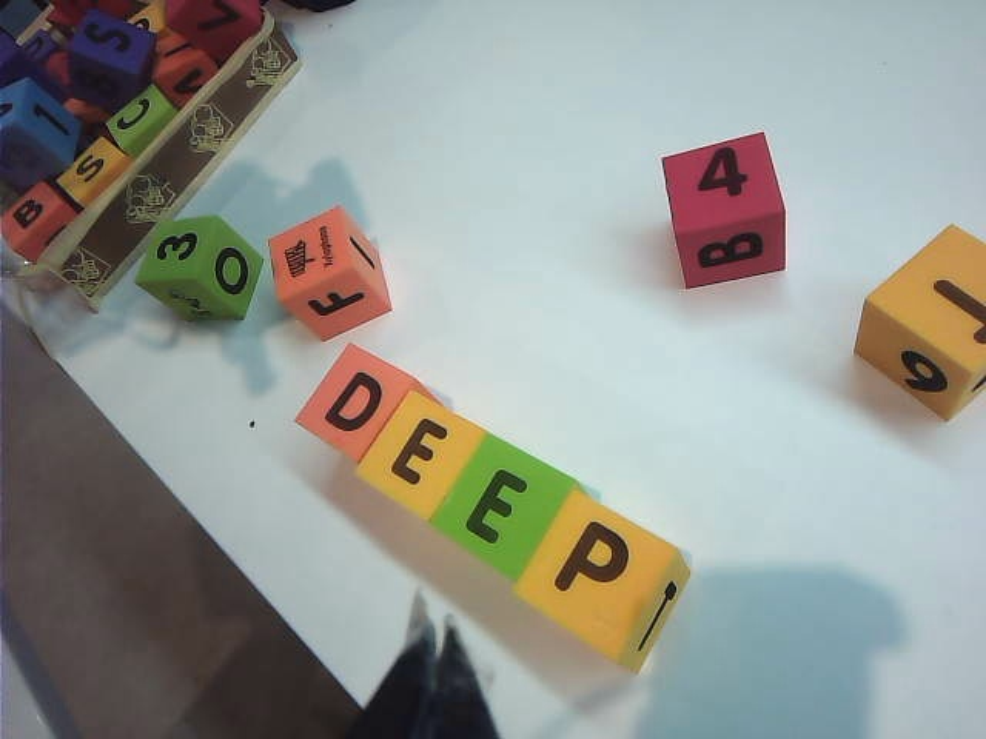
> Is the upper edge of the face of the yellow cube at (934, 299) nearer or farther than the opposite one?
farther
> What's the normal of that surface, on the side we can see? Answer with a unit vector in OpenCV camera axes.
(-0.35, -0.43, -0.83)
